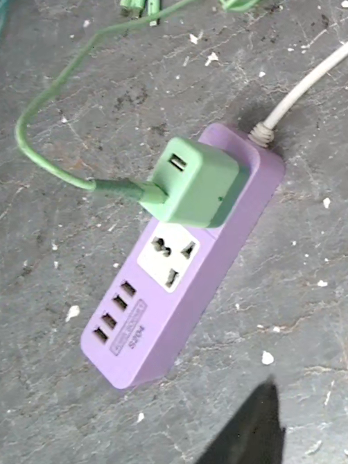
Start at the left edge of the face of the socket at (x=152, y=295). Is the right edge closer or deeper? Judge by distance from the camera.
Closer.
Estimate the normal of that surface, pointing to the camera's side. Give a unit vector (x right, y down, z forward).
(-0.65, -0.07, -0.76)
